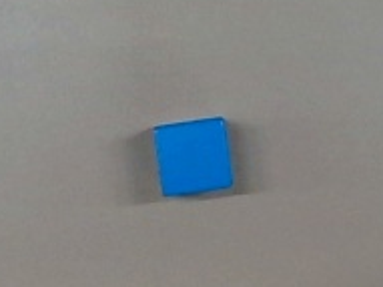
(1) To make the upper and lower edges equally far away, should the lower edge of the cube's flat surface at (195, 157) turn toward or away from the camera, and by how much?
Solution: turn it toward the camera by 3°
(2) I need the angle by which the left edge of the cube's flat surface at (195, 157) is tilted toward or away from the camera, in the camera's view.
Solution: away from the camera by 3°
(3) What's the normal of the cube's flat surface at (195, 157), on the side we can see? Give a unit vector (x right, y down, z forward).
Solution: x=-0.05, y=0.03, z=-1.00
